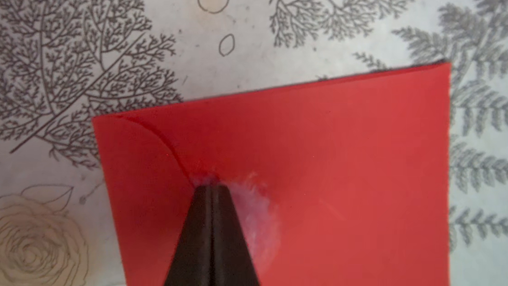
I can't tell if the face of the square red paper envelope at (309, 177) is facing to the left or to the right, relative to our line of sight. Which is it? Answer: To the right
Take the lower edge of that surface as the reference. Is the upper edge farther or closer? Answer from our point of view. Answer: Closer
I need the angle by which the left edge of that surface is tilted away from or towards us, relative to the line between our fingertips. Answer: 3 degrees towards us
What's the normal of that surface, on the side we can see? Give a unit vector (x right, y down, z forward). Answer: (0.15, 0.52, -0.84)
